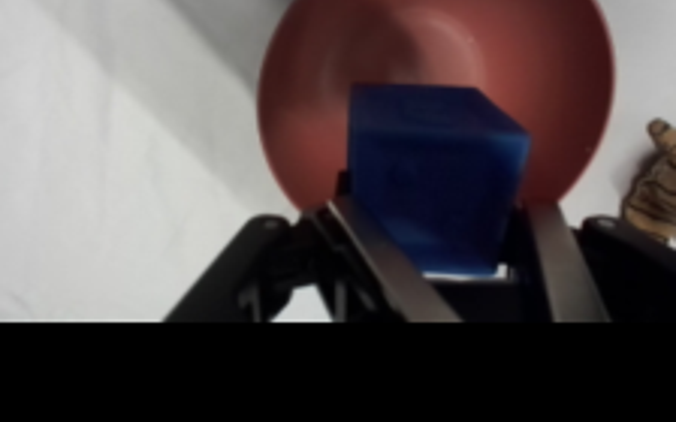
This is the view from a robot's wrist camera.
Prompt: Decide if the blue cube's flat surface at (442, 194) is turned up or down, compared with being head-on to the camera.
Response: Down.

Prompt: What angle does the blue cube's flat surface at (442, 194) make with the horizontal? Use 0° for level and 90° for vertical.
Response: 5 degrees.

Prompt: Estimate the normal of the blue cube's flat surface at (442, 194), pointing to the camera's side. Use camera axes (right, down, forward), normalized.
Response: [-0.08, 0.51, -0.86]

